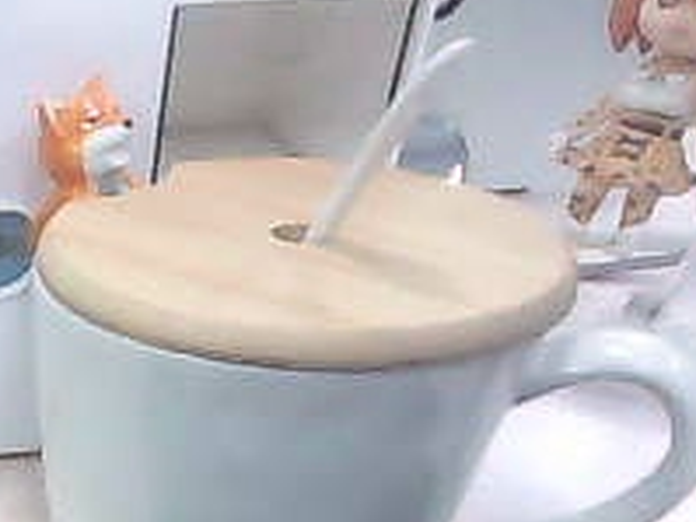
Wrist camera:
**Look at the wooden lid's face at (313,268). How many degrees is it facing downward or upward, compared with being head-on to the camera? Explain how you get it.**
Normal (right, down, forward): [0.12, -0.92, -0.38]
Result: 67 degrees up

